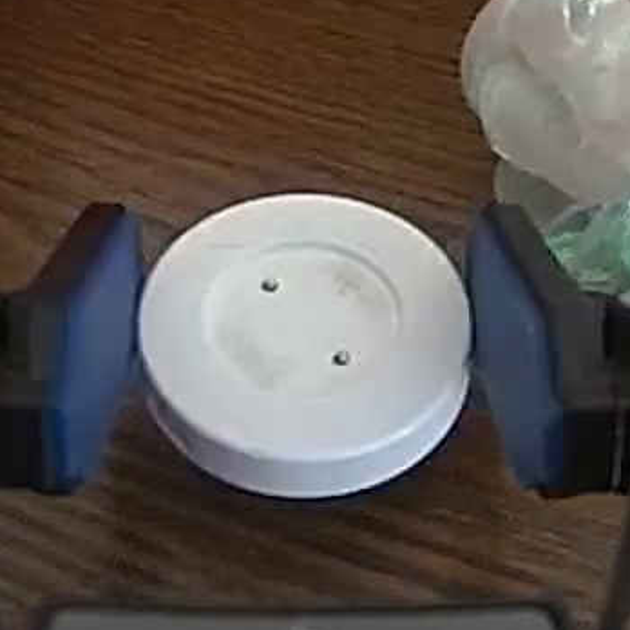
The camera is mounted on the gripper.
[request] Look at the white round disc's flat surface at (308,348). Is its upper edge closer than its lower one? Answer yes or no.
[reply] No.
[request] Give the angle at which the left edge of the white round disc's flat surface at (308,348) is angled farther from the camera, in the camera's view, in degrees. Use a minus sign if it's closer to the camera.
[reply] -1
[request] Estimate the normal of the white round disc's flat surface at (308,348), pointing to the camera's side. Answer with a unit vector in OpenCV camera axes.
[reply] [0.02, -0.45, -0.89]
